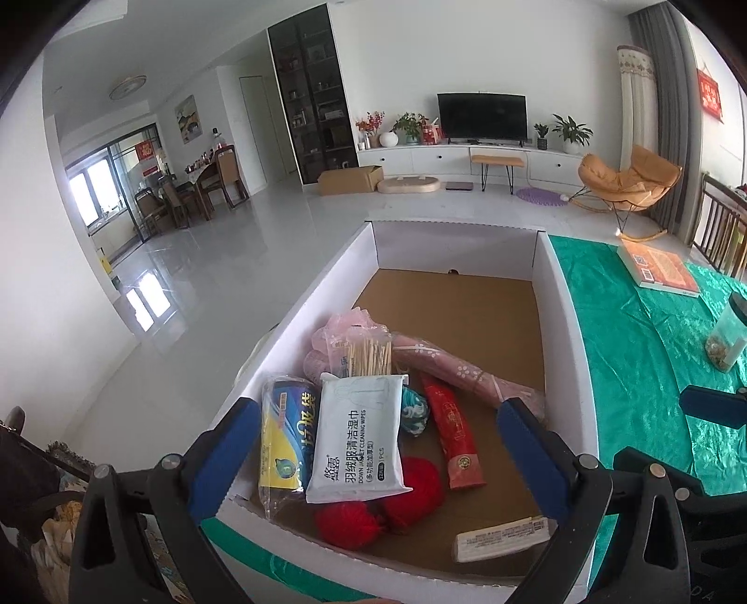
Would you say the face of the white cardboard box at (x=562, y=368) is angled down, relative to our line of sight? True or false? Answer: False
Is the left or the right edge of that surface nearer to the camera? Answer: The right edge
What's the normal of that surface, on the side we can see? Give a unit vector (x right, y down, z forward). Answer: (-0.93, -0.09, 0.36)
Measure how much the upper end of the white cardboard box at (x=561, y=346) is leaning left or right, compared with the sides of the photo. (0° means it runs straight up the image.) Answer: 10 degrees left
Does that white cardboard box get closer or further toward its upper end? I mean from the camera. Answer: Further
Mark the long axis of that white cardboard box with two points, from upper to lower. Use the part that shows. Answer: (x=532, y=234) and (x=572, y=461)
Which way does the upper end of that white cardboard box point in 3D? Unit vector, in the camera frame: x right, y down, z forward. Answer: (0.33, -0.60, 0.73)
